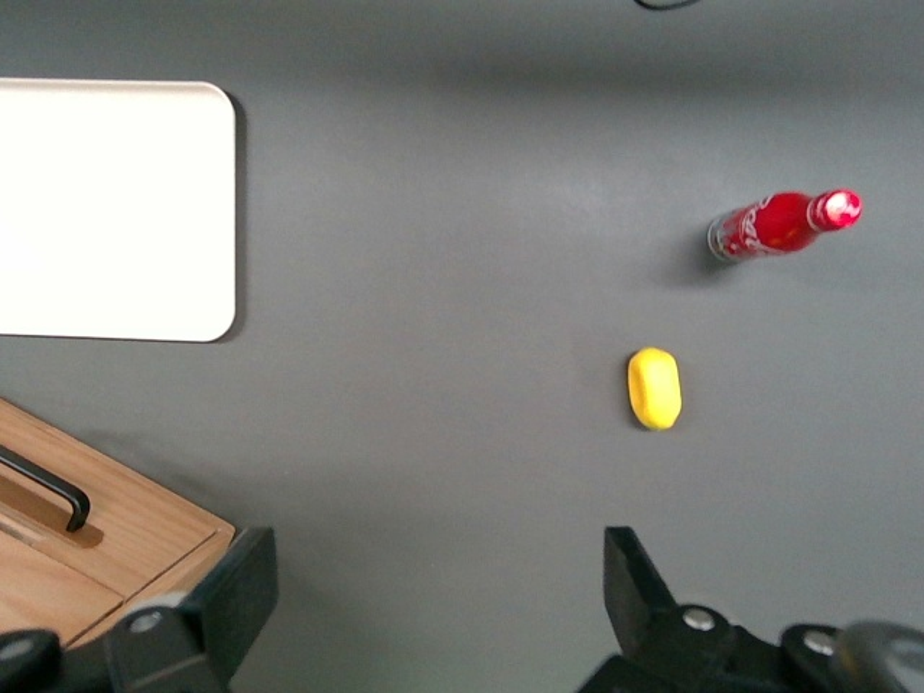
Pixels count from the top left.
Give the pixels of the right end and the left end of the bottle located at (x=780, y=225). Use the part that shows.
(x=861, y=202) and (x=708, y=245)

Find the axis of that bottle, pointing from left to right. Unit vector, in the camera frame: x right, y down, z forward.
x=0.12, y=0.02, z=-0.99

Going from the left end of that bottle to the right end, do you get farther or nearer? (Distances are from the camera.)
nearer

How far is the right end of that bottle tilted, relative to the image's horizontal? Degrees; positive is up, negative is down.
15

